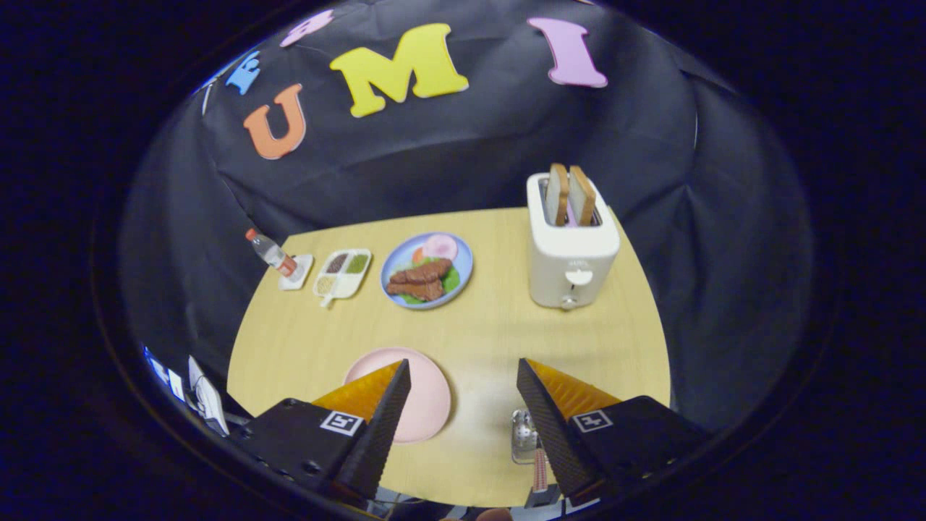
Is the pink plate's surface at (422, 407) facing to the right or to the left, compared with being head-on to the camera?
left

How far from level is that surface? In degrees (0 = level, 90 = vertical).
3 degrees

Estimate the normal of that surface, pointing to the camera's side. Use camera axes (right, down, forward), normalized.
x=-0.22, y=-0.63, z=-0.74

